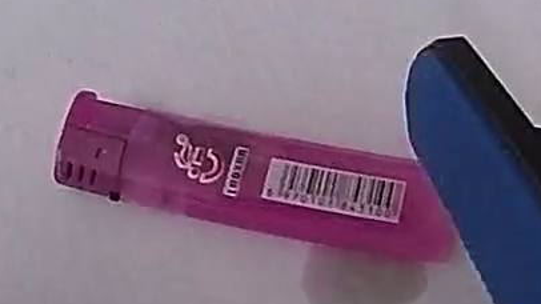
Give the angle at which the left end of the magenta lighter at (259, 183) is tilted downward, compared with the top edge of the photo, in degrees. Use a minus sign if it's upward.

-12

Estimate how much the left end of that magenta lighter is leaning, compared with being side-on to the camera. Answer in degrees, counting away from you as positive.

5

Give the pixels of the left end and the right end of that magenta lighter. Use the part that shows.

(60, 134) and (460, 218)

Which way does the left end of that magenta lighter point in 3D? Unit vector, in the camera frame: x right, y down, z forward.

x=-0.97, y=-0.22, z=0.08

